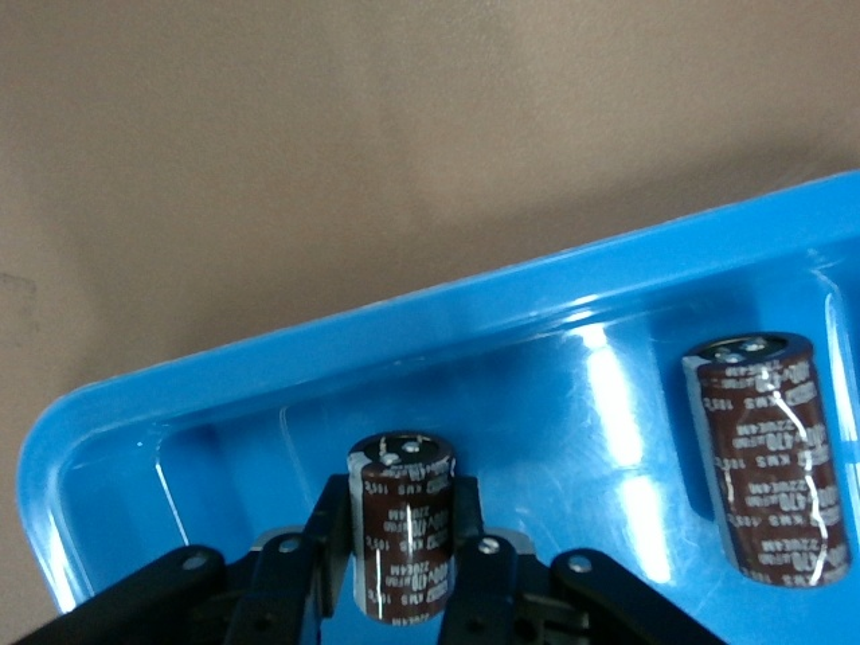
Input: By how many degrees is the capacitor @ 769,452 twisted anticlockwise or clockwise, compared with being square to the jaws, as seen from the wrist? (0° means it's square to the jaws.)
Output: anticlockwise by 16°
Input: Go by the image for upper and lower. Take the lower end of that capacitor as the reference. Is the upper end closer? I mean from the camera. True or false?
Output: true
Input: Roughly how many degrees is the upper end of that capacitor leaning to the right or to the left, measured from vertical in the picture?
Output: left by 12°
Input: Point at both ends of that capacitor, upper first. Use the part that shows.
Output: 744,335 and 799,586
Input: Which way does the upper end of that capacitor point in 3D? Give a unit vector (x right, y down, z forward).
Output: [-0.30, -0.95, -0.13]
